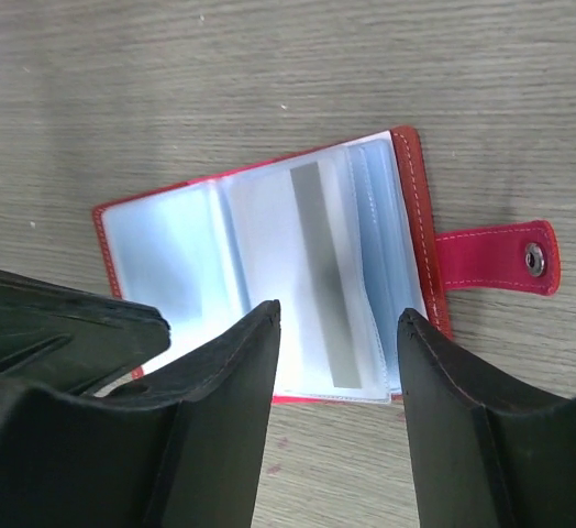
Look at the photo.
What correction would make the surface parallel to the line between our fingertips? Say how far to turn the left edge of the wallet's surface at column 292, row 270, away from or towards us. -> Turn it towards us by 20 degrees
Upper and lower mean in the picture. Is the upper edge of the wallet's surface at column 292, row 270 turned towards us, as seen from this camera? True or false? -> True
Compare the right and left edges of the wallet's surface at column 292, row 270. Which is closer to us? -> Right
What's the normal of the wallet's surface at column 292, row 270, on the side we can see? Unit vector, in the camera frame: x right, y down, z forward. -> x=-0.46, y=0.12, z=-0.88
